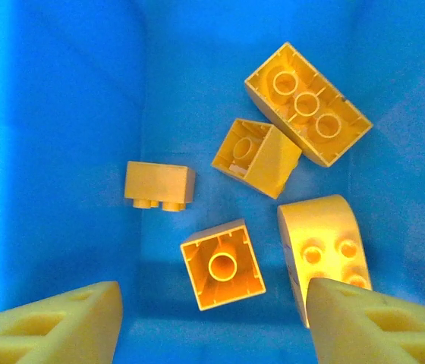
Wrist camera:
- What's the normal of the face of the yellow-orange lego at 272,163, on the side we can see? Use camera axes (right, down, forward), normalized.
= [0.41, 0.30, -0.86]
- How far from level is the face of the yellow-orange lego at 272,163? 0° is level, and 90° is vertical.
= 36°
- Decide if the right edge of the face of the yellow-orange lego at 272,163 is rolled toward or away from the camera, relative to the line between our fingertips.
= Away
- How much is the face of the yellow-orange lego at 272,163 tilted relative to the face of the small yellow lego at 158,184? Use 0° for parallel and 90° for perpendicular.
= 35°
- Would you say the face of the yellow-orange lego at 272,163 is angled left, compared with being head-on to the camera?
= No
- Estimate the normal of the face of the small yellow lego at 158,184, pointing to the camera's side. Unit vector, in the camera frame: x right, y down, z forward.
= [-0.08, -0.03, -1.00]
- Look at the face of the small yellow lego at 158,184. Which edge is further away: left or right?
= Left
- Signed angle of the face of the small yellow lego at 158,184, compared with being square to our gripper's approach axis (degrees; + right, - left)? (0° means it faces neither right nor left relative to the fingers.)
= -5
